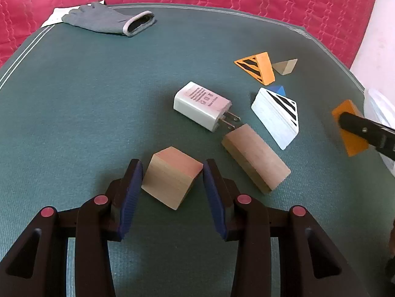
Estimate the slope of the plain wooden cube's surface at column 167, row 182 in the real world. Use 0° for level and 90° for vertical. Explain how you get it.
Normal (right, down, forward): (-0.26, 0.29, -0.92)
Up: (0.18, -0.52, -0.83)
Result: 55°
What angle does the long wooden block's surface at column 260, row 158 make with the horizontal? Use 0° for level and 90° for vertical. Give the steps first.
Normal (right, down, forward): (0.17, -0.51, -0.84)
Up: (0.18, -0.52, -0.83)
Result: 1°
